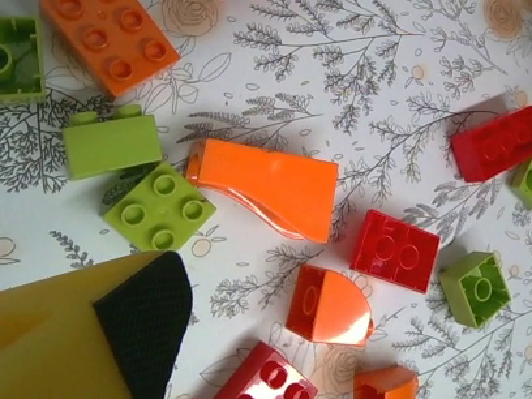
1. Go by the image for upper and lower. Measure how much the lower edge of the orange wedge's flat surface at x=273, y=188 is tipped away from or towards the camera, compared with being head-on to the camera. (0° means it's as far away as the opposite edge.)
0°
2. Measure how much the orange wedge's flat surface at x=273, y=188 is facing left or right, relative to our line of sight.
right by 19°
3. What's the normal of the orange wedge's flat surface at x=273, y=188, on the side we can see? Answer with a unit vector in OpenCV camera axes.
(0.32, 0.01, -0.95)
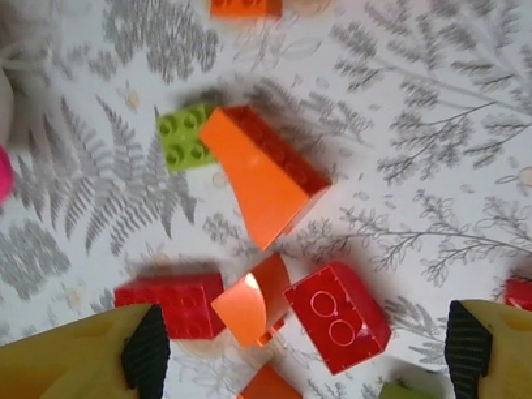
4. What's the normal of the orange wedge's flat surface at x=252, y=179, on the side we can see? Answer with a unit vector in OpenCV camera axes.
(-0.44, 0.22, -0.87)
